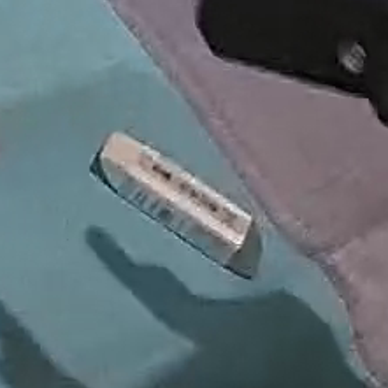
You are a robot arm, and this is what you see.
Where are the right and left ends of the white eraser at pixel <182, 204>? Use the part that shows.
<264, 262> and <100, 146>
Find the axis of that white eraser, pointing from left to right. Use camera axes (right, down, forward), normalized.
[0.82, 0.56, 0.10]
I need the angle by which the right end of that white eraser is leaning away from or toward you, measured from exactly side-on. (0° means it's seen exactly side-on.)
5 degrees away.
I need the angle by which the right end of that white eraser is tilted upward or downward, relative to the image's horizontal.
35 degrees down.
